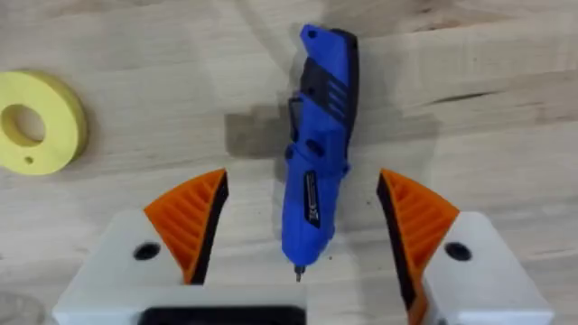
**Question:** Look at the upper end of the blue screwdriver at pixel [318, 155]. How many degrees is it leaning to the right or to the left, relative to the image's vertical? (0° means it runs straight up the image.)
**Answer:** 8 degrees to the right

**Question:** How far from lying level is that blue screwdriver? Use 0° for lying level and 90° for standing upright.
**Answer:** 3 degrees

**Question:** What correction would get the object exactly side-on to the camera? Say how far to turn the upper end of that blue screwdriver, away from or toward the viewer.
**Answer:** Turn it 18 degrees away from the viewer

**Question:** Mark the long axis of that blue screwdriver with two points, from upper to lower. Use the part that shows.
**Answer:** [337, 27] and [299, 281]

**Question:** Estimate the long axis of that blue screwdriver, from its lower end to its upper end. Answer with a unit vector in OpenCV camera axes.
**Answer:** (0.12, -0.95, -0.30)

